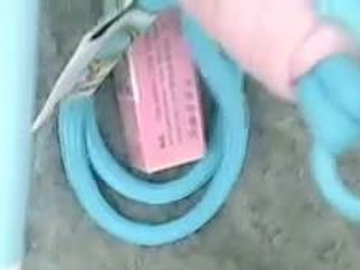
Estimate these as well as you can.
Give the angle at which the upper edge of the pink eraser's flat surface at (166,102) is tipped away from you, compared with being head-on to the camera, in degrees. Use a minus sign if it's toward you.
-5
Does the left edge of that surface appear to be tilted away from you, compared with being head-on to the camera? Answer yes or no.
no
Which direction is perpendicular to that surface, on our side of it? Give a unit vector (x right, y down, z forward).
(0.26, 0.12, -0.96)
